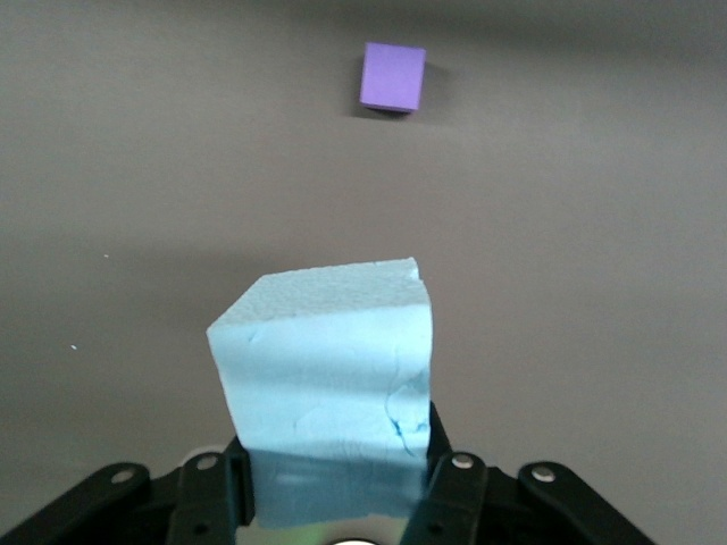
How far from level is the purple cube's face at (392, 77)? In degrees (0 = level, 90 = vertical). 3 deg
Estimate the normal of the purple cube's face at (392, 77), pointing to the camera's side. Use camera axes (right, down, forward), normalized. (-0.02, 0.31, -0.95)
